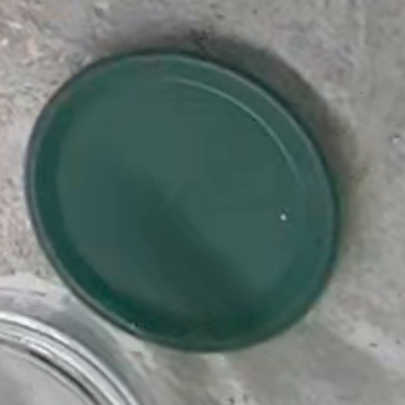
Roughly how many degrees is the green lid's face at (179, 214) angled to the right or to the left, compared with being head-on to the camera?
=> 0°
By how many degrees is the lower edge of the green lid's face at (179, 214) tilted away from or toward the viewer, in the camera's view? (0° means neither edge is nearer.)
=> 2° away
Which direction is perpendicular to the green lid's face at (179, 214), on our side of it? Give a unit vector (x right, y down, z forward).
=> (0.02, 0.02, -1.00)
